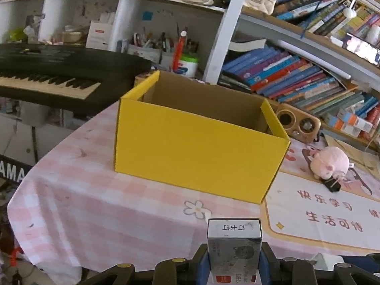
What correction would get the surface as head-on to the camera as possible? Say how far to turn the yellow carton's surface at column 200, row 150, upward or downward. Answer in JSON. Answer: {"turn": "up", "degrees": 28}
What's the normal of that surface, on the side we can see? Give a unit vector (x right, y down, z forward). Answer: (-0.10, 0.44, -0.89)
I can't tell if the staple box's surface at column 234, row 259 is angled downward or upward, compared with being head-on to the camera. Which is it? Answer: Down.
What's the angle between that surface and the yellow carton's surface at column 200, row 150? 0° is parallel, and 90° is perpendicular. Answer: 9 deg.
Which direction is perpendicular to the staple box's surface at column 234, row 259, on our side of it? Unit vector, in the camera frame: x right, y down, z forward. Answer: (-0.16, 0.30, -0.94)
